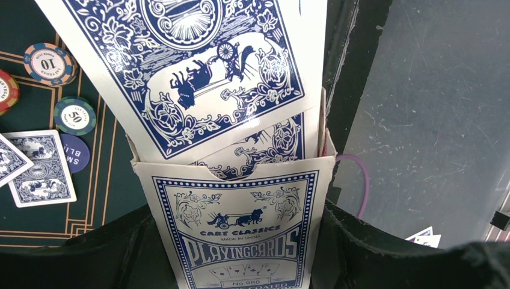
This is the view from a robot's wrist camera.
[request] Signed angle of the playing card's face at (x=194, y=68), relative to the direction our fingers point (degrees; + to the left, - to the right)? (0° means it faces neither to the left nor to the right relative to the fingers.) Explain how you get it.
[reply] Normal (right, down, forward): [0.18, 0.36, -0.91]
Fingers: [0.01, -0.74, 0.67]
Result: -12
